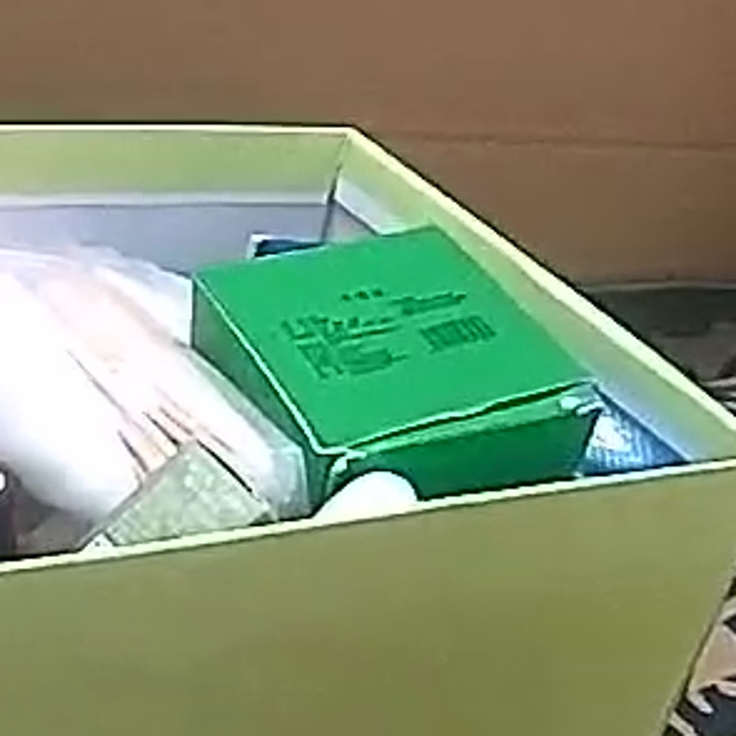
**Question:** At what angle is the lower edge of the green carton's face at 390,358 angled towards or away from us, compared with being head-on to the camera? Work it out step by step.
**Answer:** Normal (right, down, forward): x=0.21, y=-0.77, z=-0.60
Result: Towards us by 52°

